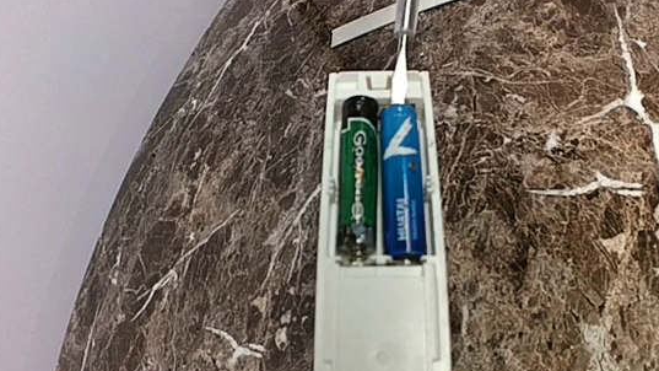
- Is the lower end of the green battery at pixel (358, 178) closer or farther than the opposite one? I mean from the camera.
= closer
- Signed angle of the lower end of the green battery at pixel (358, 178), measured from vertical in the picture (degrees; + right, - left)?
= -1
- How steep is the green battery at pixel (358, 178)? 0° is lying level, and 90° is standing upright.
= 4 degrees
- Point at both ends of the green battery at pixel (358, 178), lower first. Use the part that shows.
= (356, 261) and (360, 96)
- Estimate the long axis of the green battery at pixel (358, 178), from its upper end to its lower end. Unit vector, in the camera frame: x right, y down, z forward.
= (-0.05, 0.88, -0.47)
